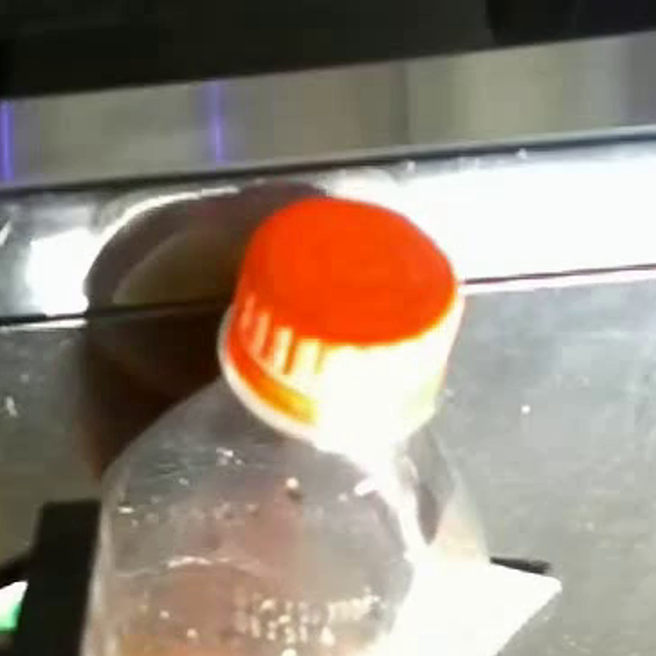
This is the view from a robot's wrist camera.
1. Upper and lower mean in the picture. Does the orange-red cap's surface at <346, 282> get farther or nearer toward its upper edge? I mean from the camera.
farther
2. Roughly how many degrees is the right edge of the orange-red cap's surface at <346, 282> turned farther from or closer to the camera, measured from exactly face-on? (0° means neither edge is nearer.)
farther by 7°
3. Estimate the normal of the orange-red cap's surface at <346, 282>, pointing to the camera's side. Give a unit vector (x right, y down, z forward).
x=0.08, y=-0.66, z=-0.75
